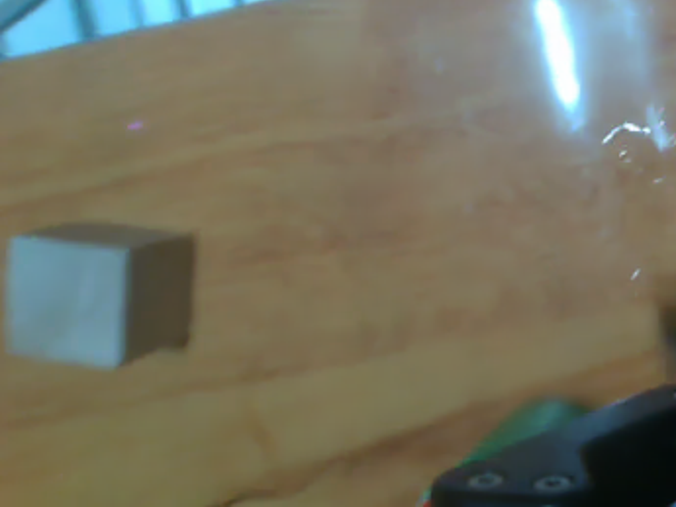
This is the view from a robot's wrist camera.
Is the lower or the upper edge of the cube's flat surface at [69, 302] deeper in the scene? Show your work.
Normal (right, down, forward): x=-0.33, y=0.19, z=-0.92
Result: the lower edge
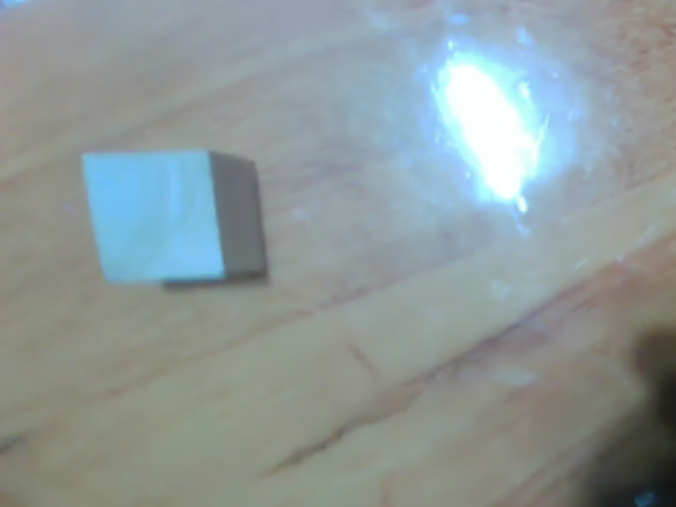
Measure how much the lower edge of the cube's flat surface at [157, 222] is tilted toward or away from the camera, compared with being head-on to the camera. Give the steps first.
Normal (right, down, forward): x=-0.23, y=0.06, z=-0.97
Result: 2 degrees away from the camera
